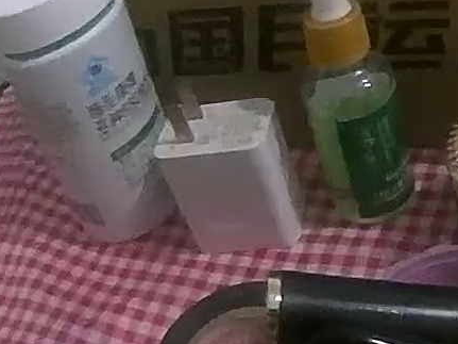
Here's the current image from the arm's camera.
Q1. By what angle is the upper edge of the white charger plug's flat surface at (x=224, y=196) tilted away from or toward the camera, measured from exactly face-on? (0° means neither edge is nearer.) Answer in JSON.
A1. {"direction": "toward", "degrees": 44}

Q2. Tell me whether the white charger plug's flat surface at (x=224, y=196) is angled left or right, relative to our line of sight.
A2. left

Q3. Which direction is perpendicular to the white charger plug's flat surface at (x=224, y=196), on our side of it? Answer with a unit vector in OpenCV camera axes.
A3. (-0.22, 0.65, -0.73)

